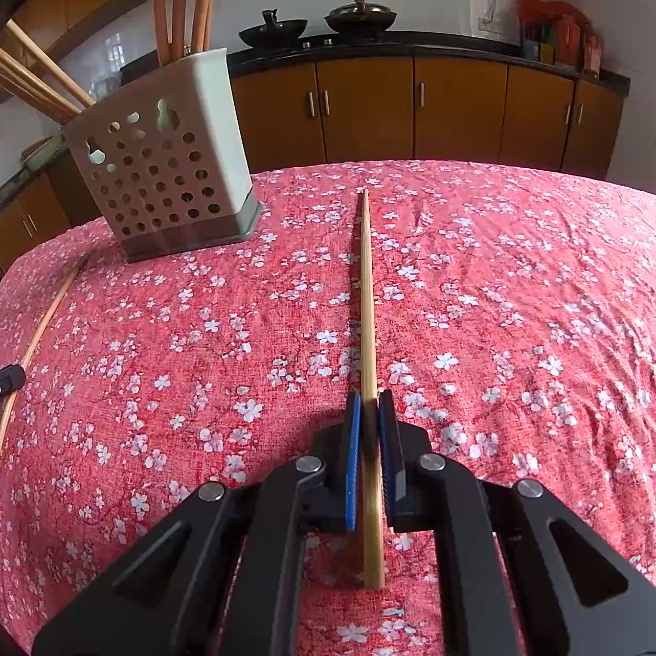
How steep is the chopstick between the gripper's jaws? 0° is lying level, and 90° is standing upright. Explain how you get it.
Ends: upper column 365, row 188; lower column 373, row 588
Axis, lower to upper (right, down, forward): x=0.07, y=-0.77, z=0.64
Up: x=-0.14, y=-0.64, z=-0.76
Result: 0°.
